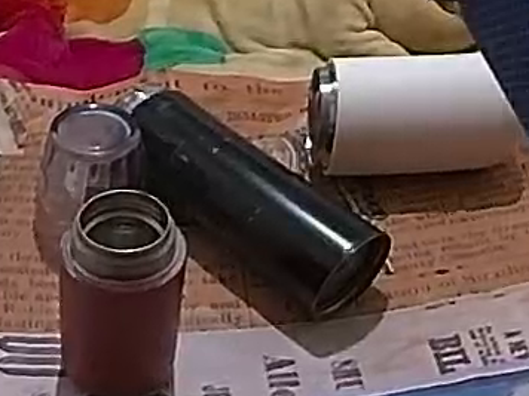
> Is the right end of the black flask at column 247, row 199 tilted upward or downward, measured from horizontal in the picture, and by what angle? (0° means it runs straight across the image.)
40° down.
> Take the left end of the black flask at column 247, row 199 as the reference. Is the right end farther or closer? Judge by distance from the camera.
Closer.
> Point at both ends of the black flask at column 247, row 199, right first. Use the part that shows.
column 364, row 293 and column 132, row 100
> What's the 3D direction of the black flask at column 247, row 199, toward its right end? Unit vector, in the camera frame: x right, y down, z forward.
x=0.66, y=0.58, z=-0.47
